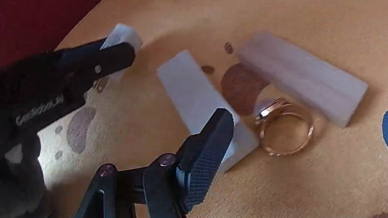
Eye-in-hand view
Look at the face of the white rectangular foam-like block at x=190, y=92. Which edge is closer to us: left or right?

Right.

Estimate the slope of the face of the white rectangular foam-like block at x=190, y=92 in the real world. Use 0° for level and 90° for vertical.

5 degrees.

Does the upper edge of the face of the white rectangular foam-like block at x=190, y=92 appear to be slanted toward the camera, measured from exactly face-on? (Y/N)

N

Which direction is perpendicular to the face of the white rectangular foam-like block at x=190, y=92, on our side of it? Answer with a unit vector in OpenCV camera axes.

x=-0.44, y=-0.46, z=-0.77

